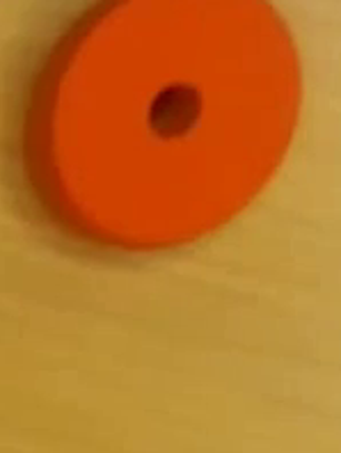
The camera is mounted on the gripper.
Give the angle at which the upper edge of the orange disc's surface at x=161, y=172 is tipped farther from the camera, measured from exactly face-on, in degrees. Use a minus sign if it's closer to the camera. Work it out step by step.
Normal (right, down, forward): (0.36, 0.09, -0.93)
Result: -4
